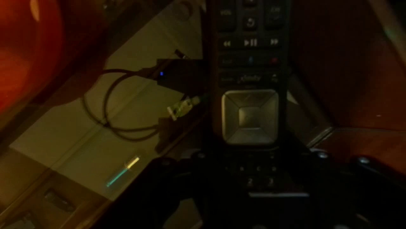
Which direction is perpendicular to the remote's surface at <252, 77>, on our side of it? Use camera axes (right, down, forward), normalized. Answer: [-0.05, 0.19, -0.98]
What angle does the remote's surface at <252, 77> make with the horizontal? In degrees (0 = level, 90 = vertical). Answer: 7 degrees
